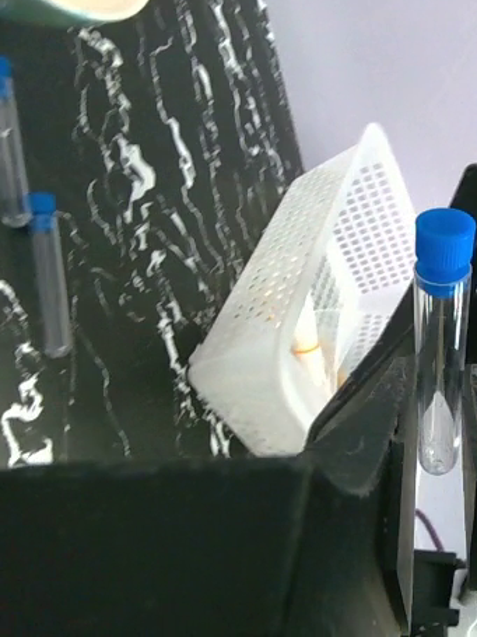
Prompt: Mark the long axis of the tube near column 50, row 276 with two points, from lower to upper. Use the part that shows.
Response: column 60, row 357 and column 40, row 193

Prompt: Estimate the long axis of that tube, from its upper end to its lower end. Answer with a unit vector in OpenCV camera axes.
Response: [0.09, 0.99, 0.07]

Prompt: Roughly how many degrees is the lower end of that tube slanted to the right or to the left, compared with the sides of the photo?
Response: 7° right

